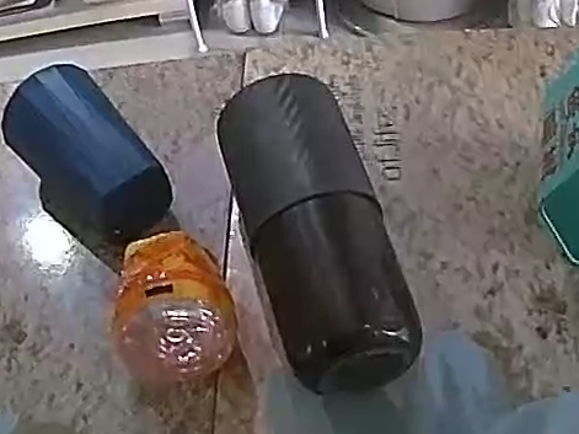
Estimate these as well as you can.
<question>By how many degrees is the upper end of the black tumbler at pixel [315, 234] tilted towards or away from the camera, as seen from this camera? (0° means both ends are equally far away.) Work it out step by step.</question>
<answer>Ends: upper [259, 79]; lower [371, 389]
Axis, lower to upper (right, down, forward): [-0.28, -0.81, 0.52]
Result: 31° away</answer>
